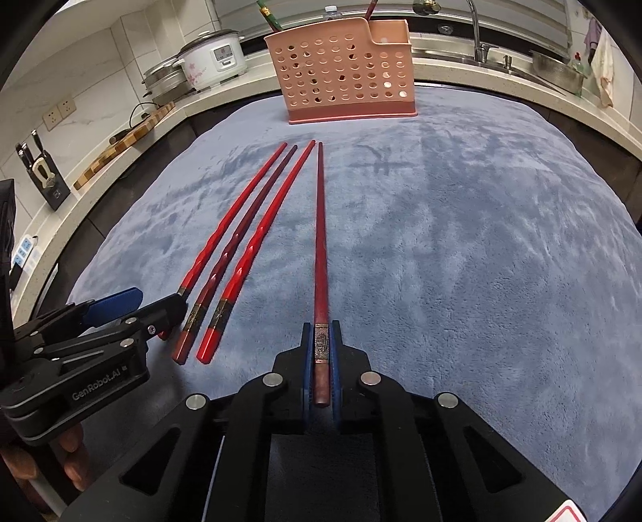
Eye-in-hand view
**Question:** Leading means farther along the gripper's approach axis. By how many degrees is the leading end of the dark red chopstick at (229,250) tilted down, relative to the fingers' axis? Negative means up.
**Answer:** -41

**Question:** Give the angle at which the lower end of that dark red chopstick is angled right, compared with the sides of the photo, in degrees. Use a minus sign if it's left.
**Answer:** -29

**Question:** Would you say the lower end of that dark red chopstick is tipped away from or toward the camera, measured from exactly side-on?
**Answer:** toward

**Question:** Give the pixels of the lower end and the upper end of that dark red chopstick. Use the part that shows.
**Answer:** (176,363) and (296,145)

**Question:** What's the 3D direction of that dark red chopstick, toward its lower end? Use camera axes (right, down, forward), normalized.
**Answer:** x=-0.24, y=0.78, z=-0.58

